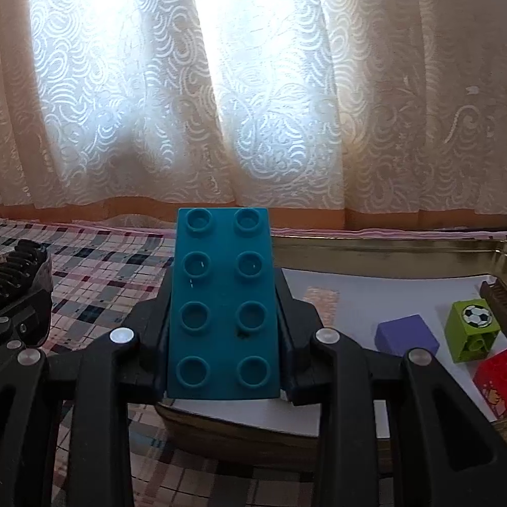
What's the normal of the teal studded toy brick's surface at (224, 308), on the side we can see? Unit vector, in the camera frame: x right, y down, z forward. x=0.07, y=-0.43, z=-0.90
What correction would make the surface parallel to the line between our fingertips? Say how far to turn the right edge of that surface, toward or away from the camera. turn it away from the camera by 1 deg
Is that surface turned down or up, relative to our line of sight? up
